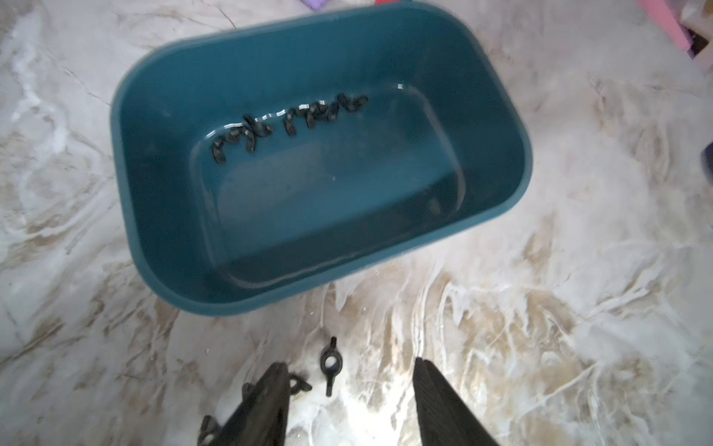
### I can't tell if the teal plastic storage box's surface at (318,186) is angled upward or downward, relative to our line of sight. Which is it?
Up.

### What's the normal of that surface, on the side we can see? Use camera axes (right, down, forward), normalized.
x=0.11, y=-0.28, z=-0.95

